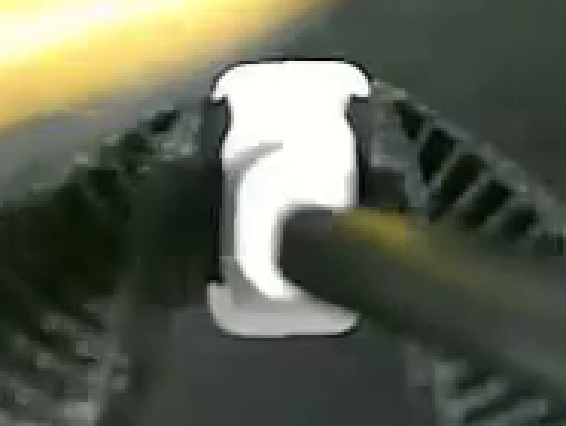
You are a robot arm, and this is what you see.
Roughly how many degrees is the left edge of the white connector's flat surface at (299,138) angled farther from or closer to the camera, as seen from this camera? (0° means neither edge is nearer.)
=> closer by 4°
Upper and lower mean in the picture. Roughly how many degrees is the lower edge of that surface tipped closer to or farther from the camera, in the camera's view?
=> closer by 38°
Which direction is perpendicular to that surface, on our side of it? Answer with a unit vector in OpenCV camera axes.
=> x=0.04, y=-0.57, z=-0.82
